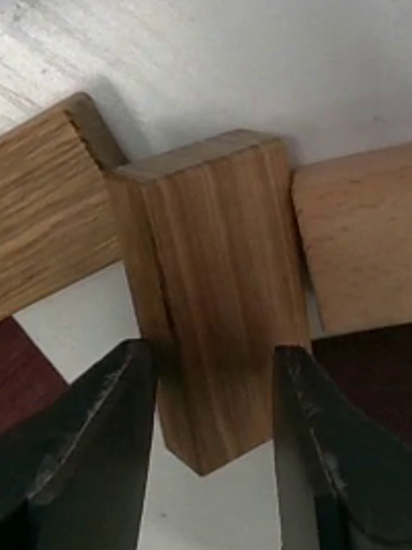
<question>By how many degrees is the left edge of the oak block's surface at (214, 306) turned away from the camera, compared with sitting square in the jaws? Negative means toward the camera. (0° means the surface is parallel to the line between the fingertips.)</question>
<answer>-26</answer>
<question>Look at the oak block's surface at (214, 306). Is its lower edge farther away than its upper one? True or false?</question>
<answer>True.</answer>
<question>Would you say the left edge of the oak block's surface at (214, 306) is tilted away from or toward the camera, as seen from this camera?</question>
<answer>Toward the camera.</answer>
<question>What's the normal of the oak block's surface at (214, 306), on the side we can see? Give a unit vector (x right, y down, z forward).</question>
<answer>[0.39, 0.32, -0.86]</answer>
